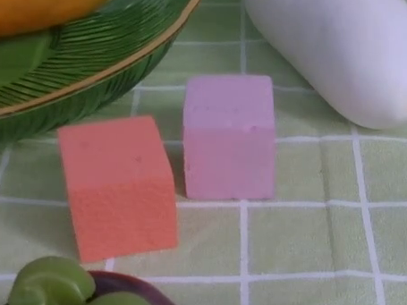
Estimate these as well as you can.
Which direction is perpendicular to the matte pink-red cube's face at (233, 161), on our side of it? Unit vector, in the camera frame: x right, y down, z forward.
x=-0.01, y=0.62, z=-0.78

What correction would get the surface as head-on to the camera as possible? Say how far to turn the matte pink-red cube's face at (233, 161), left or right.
Turn it left by 2 degrees

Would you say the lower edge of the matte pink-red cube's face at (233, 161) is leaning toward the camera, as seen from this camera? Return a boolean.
False

